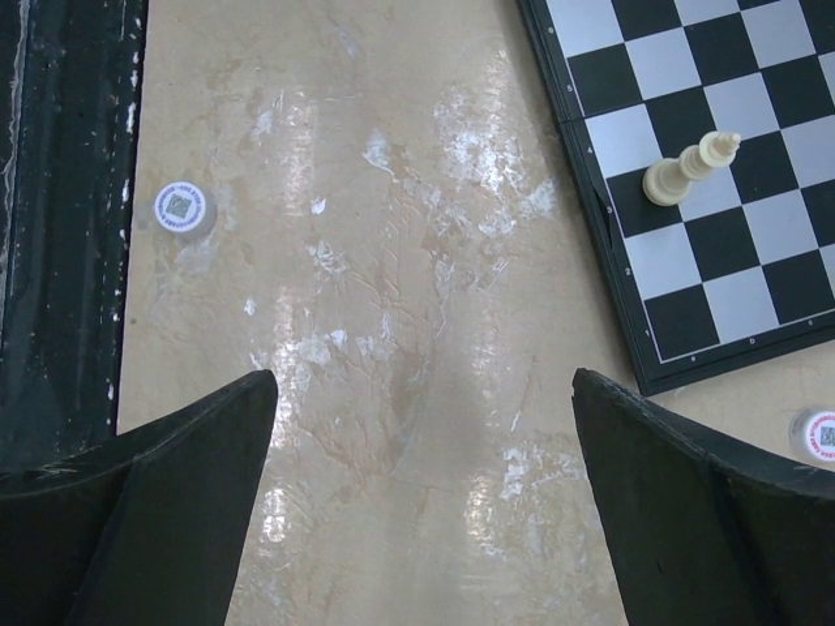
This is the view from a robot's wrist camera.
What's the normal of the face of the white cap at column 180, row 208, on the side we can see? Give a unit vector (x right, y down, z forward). (0.06, -0.07, -1.00)
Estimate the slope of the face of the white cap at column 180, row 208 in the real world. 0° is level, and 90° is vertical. 2°
